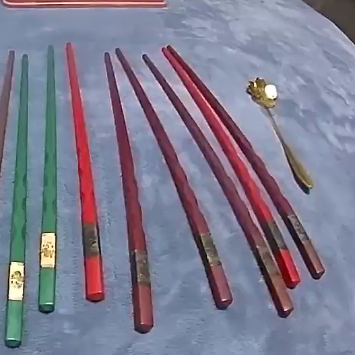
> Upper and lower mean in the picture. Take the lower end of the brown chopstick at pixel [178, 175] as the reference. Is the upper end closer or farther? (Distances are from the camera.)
Farther.
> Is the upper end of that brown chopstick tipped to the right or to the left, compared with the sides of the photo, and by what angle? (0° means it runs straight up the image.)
23 deg left.
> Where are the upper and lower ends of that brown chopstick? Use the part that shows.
[116, 48] and [226, 307]
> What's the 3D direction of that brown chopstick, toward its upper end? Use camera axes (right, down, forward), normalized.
[-0.29, -0.69, 0.67]
